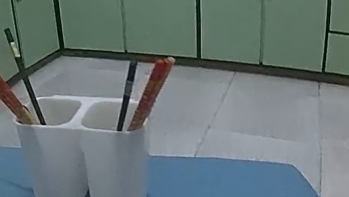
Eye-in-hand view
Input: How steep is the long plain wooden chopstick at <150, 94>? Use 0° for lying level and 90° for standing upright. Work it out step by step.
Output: Ends: upper <167, 55>; lower <132, 132>
Axis, lower to upper (right, down, forward): (0.34, -0.63, -0.70)
Up: (0.00, -0.91, -0.42)
Result: 60 degrees
